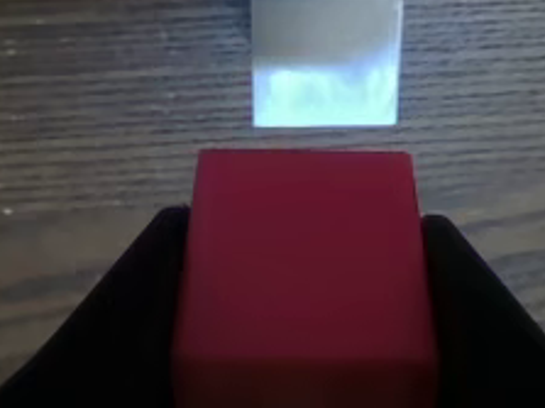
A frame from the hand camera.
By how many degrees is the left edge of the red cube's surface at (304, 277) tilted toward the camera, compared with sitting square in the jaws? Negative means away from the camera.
3

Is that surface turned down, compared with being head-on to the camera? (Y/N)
N

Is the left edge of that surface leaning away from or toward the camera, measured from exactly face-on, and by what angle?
2 deg toward.

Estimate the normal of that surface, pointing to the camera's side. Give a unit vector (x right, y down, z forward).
(0.00, -0.63, -0.78)

